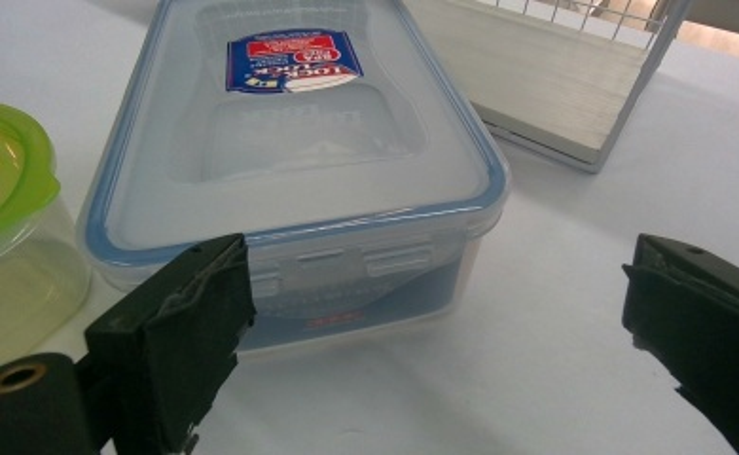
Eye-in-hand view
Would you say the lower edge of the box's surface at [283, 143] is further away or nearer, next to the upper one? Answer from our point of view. Nearer.
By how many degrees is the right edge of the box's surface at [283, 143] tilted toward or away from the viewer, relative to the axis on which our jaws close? 2° away from the viewer.
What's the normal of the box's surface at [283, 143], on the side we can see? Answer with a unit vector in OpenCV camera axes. [-0.01, -0.63, -0.78]
